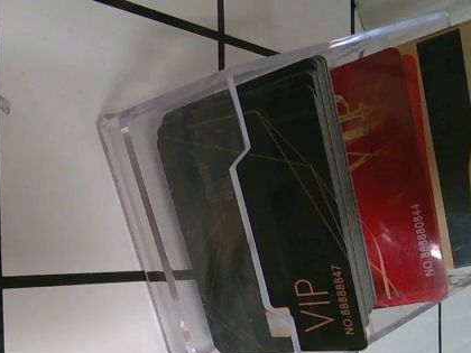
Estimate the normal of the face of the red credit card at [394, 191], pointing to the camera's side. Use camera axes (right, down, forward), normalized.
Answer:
x=0.20, y=-0.18, z=-0.96
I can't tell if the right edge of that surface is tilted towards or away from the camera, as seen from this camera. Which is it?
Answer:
away from the camera
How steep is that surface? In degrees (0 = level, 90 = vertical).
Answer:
35°
